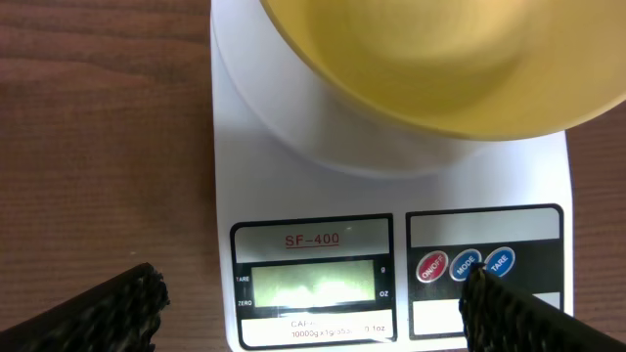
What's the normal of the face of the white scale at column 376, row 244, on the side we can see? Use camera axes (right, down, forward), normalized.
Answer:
[0.01, 0.04, -1.00]
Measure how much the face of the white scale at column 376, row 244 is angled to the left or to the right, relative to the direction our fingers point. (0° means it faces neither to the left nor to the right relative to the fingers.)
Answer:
right by 1°
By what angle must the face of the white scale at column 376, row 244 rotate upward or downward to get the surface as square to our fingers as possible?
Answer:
turn it down by 24°
